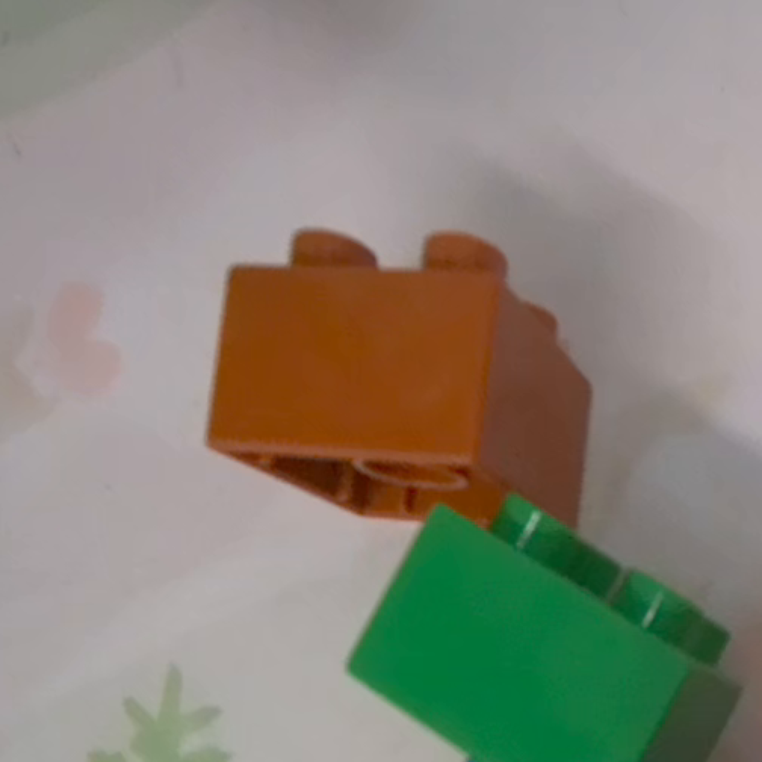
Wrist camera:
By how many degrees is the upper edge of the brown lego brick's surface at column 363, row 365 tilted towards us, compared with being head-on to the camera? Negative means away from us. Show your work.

Normal (right, down, forward): (-0.50, -0.30, -0.81)
Result: -21

